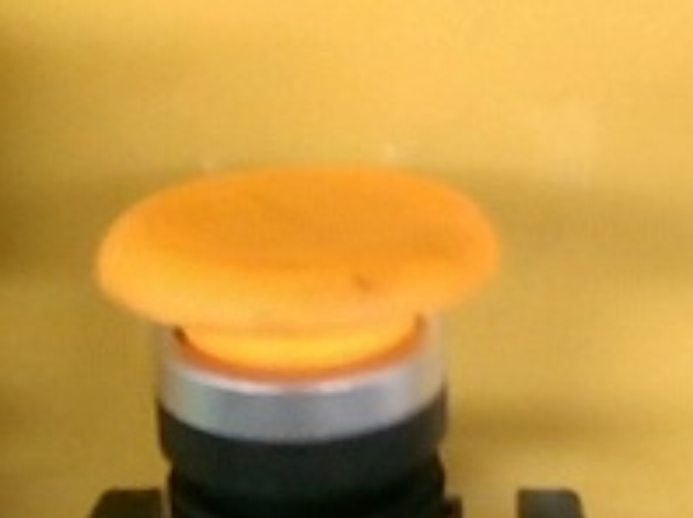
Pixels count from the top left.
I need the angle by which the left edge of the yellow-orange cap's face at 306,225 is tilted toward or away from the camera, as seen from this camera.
toward by 5°

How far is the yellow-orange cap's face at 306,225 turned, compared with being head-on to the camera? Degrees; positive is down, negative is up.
-62

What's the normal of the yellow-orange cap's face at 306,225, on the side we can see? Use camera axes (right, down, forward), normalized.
x=0.05, y=-0.87, z=-0.49

